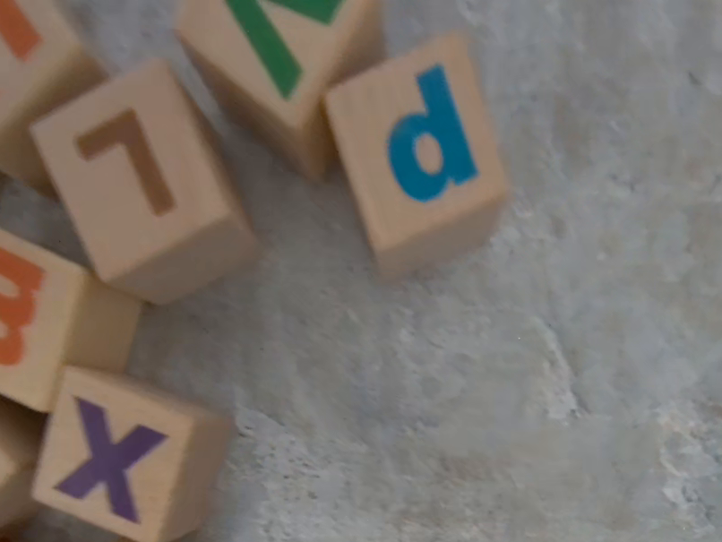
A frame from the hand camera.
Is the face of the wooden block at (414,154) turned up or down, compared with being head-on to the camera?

Up.

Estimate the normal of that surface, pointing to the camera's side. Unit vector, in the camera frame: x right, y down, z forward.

x=-0.07, y=-0.19, z=-0.98

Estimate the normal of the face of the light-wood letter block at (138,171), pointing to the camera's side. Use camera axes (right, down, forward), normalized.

x=-0.10, y=-0.19, z=-0.98

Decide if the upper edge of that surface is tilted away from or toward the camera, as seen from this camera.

Away.

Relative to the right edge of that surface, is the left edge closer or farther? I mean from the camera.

Farther.

